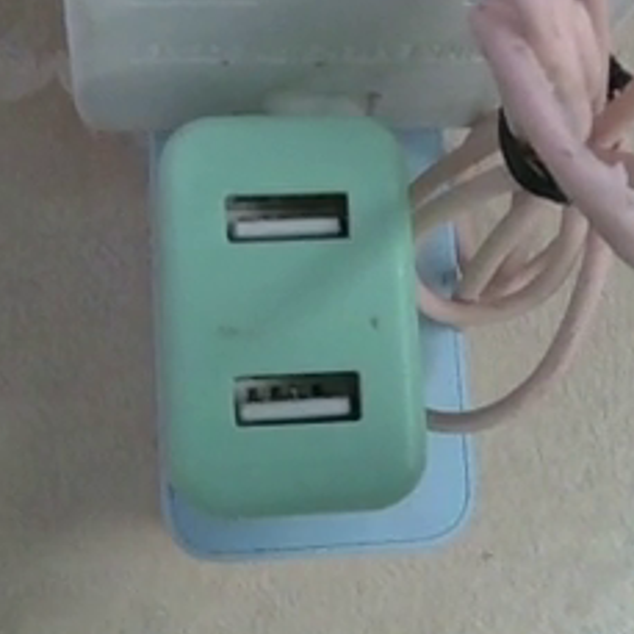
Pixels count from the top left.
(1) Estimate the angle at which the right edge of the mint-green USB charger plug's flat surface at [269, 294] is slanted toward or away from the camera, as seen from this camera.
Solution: Away by 5 degrees.
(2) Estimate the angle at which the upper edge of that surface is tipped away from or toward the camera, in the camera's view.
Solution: Away by 5 degrees.
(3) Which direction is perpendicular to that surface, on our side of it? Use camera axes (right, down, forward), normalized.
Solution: (0.12, -0.07, -0.99)
